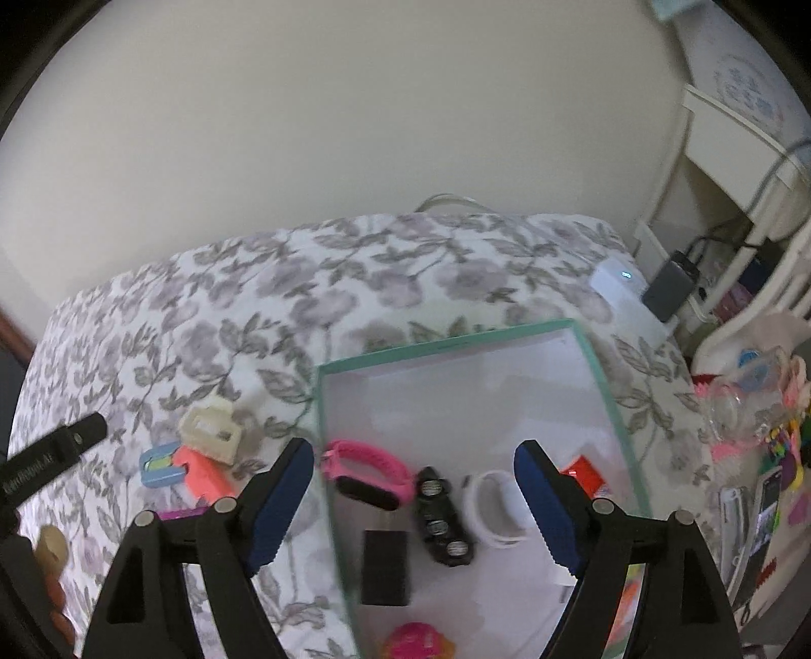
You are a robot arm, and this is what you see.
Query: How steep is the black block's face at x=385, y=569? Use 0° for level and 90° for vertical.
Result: 5°
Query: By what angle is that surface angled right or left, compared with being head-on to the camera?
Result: left by 8°
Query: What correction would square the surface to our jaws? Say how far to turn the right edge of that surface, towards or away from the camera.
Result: turn it away from the camera by 3°
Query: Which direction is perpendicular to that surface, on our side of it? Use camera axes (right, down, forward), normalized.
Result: [-0.07, -0.64, -0.77]
